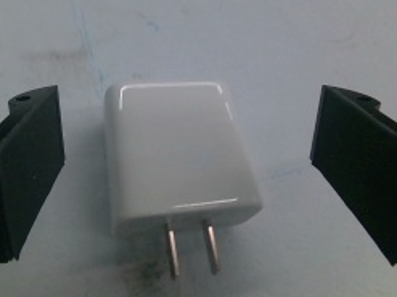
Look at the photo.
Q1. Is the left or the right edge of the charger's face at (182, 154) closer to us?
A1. the left edge

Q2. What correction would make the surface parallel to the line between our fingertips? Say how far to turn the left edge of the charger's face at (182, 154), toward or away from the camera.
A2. turn it 7 degrees away from the camera

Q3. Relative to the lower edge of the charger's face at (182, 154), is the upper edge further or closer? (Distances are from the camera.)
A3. further

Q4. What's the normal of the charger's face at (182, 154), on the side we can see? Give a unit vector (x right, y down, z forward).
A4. [0.23, -0.45, -0.86]

